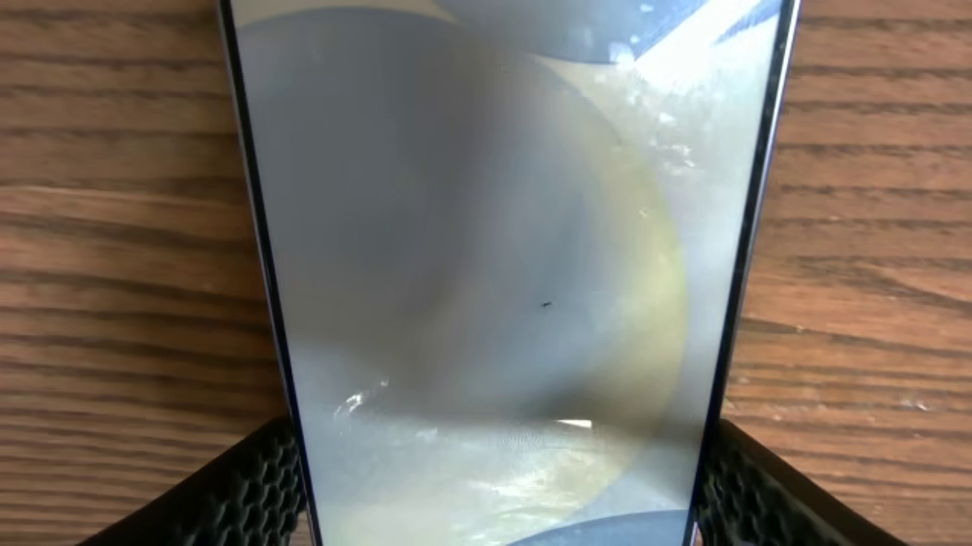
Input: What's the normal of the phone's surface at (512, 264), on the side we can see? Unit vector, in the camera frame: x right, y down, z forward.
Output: x=0.03, y=0.32, z=-0.95
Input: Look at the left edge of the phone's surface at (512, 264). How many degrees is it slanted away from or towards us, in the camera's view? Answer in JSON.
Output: {"direction": "towards", "degrees": 5}
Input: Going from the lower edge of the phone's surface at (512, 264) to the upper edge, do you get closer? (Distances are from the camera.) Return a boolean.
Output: True
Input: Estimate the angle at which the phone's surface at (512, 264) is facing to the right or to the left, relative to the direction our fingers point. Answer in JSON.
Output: {"direction": "right", "degrees": 2}
